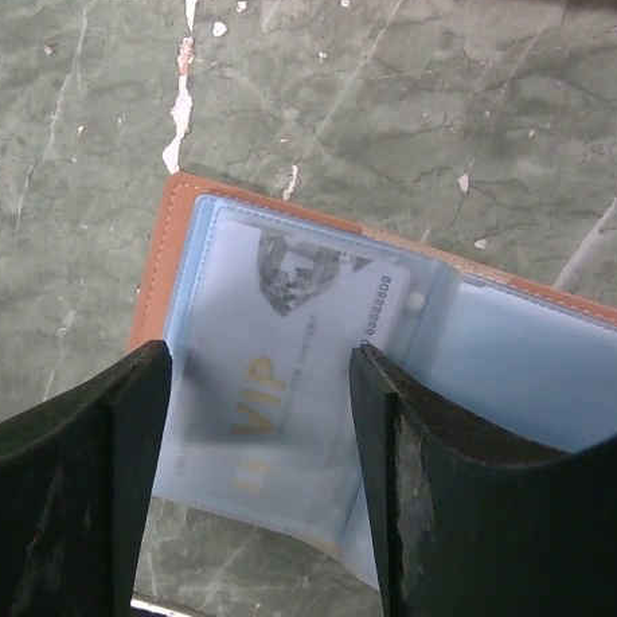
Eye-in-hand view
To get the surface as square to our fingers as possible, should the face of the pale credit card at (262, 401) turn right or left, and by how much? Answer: Turn it 13° right
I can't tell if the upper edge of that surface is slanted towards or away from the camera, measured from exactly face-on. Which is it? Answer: Towards
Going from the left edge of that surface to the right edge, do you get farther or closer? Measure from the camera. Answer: Closer
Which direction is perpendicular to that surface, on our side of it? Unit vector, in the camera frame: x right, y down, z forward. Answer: x=-0.13, y=0.22, z=-0.97
